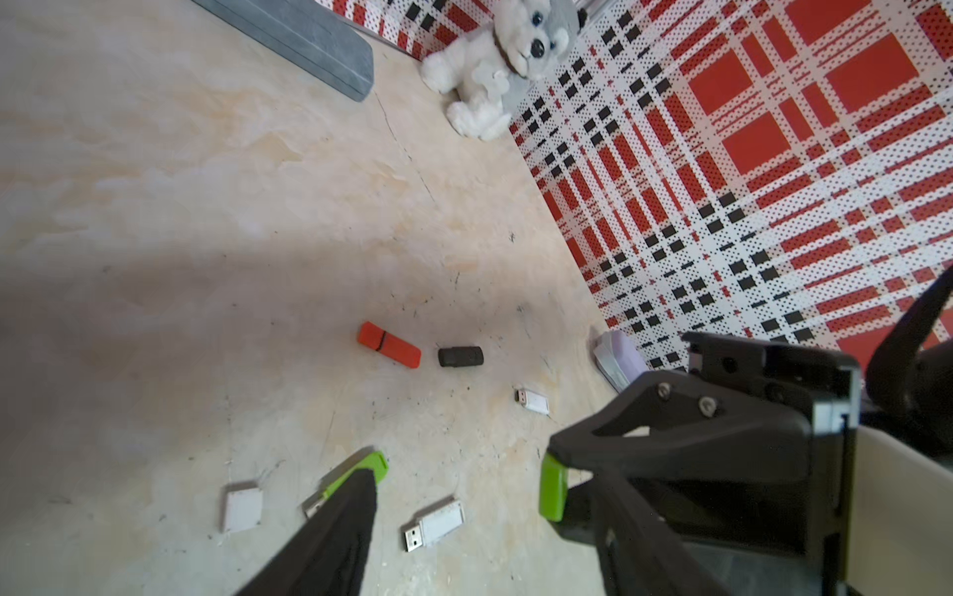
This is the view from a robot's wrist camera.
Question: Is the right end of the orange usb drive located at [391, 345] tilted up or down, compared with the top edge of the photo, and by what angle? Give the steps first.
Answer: Ends: right [421, 361]; left [360, 329]
Result: 27° down

